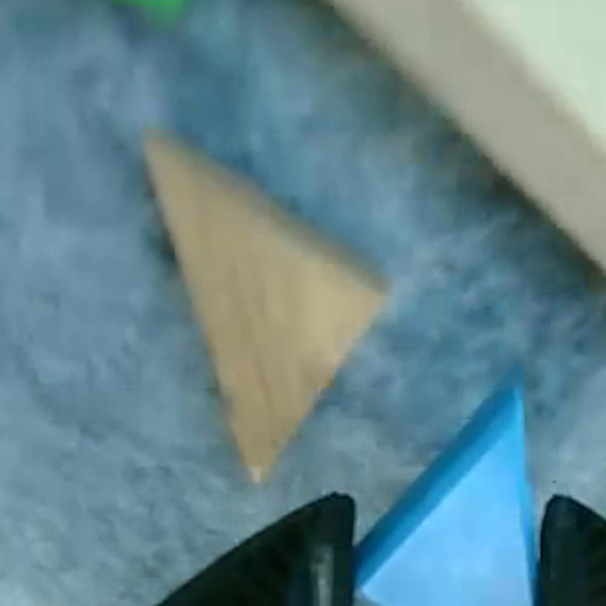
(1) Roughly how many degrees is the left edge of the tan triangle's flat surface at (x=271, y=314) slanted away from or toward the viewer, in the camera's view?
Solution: away by 15 deg
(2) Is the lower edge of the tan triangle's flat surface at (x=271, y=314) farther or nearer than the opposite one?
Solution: farther
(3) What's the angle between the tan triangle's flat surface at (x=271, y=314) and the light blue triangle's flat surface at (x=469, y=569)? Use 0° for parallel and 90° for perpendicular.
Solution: 13 deg
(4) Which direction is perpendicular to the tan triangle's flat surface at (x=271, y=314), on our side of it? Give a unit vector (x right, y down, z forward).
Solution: x=-0.20, y=0.39, z=-0.90
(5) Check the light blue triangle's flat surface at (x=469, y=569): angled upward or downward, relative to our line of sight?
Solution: down
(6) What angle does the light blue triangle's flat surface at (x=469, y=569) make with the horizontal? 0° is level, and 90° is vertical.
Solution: 14 deg
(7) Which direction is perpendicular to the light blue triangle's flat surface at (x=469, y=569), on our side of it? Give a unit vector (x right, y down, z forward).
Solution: x=-0.10, y=0.20, z=-0.97
